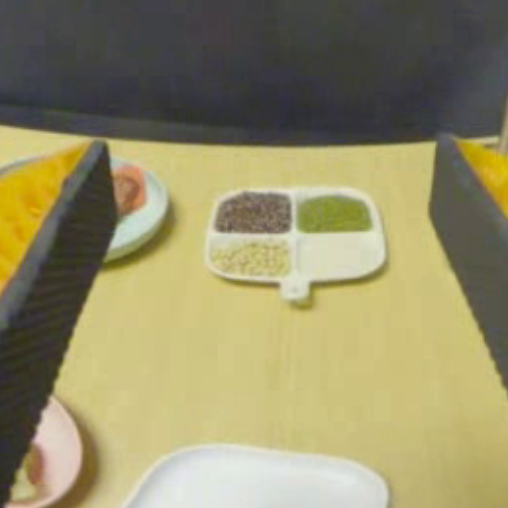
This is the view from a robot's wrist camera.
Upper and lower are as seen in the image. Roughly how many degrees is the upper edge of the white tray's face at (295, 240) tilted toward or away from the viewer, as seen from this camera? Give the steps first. Normal (right, down, forward): (-0.06, -0.69, -0.73)
Result: 45° away from the viewer
